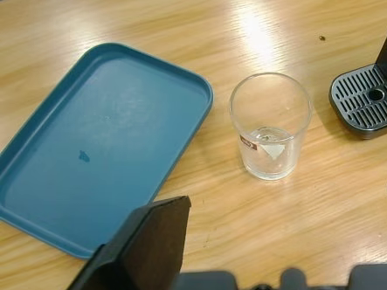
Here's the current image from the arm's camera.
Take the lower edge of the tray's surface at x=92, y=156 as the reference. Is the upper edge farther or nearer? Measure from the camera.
Farther
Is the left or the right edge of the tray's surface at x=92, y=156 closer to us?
Right
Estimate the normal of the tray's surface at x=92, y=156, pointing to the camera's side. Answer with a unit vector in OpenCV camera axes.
(-0.22, -0.51, -0.83)
